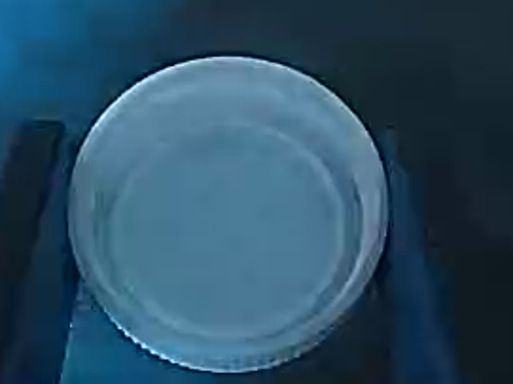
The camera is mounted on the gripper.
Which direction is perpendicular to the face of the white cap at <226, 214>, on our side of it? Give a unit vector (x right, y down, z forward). (-0.07, -0.26, -0.96)
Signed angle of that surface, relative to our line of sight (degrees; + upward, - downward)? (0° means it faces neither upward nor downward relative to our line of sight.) 14
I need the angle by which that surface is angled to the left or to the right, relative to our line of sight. left by 6 degrees
